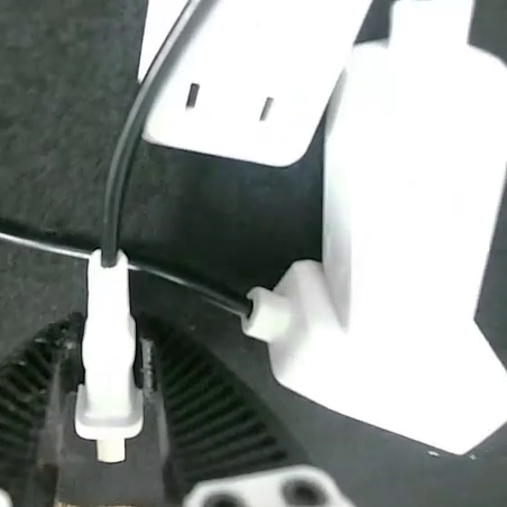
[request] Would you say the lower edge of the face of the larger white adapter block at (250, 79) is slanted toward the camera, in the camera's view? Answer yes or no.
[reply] no
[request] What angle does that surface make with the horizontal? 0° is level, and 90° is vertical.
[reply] 3°
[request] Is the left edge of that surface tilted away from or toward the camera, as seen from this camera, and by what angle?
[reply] 5° toward
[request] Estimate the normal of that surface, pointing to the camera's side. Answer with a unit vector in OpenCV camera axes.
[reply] x=0.07, y=0.63, z=-0.77
